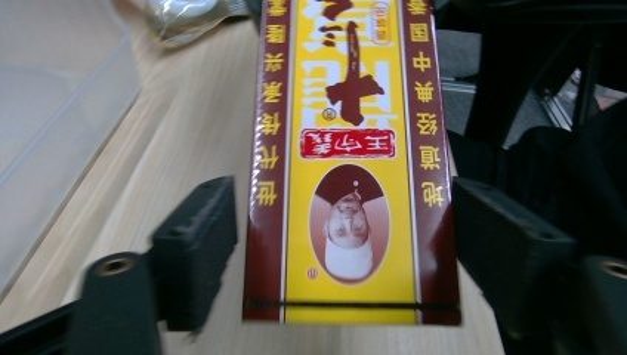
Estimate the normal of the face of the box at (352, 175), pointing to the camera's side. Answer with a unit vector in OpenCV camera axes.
(-0.02, -0.27, -0.96)
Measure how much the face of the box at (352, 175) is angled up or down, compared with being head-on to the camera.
Up by 16 degrees
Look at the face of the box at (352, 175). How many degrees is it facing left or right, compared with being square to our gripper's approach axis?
Left by 2 degrees
